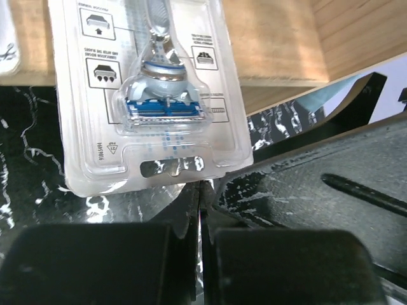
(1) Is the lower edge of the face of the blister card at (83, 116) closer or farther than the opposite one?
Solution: closer
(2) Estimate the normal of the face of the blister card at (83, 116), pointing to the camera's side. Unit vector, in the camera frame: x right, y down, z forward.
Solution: [0.48, -0.24, -0.84]
